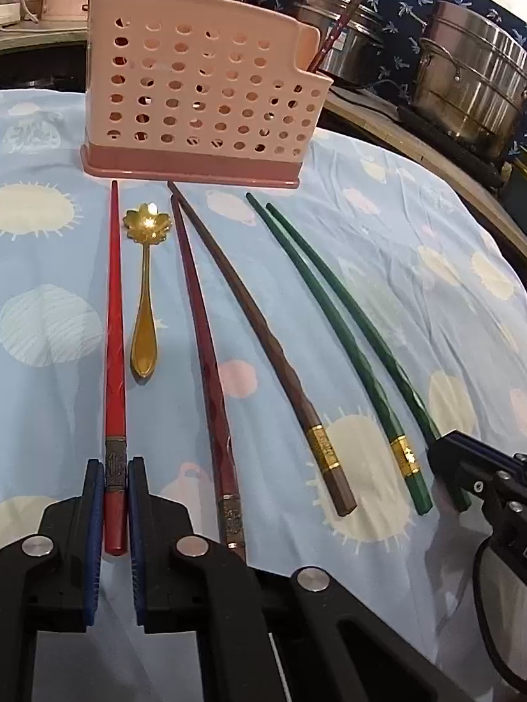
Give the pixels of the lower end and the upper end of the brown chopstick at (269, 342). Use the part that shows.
(348, 514) and (168, 182)
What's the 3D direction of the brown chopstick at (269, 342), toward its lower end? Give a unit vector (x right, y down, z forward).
(0.42, 0.78, -0.46)
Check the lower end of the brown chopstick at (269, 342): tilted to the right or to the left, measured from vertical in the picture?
to the right
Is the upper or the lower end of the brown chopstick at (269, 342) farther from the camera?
the upper end
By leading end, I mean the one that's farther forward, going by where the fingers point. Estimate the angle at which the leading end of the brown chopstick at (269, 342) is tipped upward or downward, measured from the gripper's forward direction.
40 degrees upward
